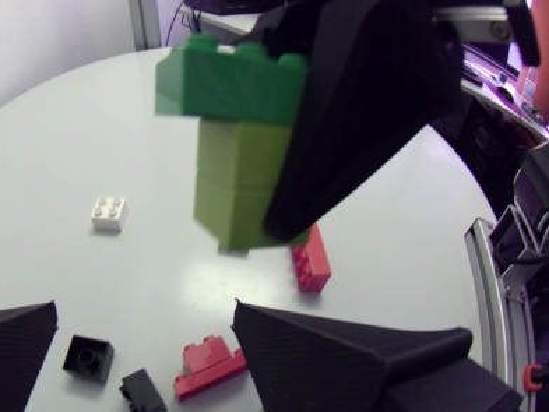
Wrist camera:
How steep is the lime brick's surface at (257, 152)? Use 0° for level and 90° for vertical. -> 63 deg
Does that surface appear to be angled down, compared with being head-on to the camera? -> Yes
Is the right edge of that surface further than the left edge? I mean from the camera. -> Yes
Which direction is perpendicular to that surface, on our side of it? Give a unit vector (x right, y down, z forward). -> x=0.53, y=0.28, z=-0.80
